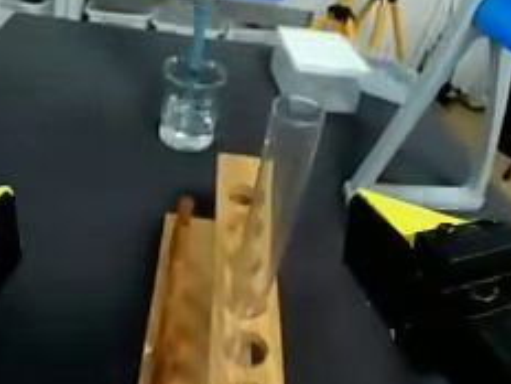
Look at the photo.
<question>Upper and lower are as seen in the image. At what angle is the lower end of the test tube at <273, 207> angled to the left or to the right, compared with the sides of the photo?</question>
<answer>16° left</answer>
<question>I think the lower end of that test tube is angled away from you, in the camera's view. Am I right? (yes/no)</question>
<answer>Yes</answer>
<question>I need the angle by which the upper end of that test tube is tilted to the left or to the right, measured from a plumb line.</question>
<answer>2° left</answer>
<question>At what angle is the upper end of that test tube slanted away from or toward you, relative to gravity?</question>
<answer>1° away</answer>
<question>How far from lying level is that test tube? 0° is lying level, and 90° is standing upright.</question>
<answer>88°</answer>
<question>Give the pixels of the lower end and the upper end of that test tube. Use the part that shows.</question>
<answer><240, 315> and <301, 97></answer>
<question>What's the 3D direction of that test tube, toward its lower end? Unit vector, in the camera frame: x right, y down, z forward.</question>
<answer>x=-0.17, y=0.76, z=0.62</answer>
